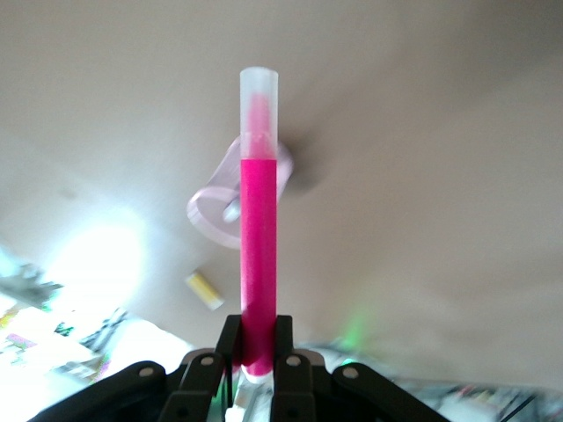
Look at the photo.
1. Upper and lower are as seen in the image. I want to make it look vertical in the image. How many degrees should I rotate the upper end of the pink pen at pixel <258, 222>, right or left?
0°
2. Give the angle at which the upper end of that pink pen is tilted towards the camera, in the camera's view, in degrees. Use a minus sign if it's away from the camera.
10
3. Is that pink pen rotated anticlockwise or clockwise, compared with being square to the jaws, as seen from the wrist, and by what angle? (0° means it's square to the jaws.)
clockwise by 1°
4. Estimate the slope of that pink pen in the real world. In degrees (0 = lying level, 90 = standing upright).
42°
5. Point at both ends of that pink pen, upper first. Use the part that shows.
<258, 67> and <259, 381>
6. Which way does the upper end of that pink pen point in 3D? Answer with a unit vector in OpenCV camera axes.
(0.01, -0.99, -0.11)
